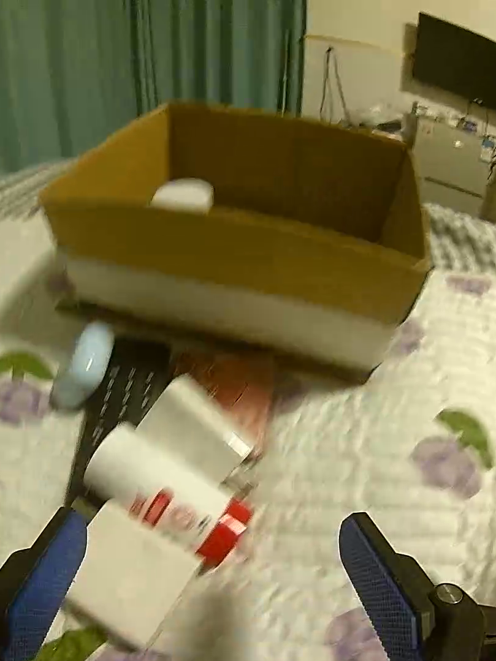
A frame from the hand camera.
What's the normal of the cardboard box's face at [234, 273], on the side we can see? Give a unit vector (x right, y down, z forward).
[-0.25, 0.70, -0.67]

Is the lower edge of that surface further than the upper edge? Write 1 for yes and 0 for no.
1

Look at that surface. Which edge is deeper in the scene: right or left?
Left.

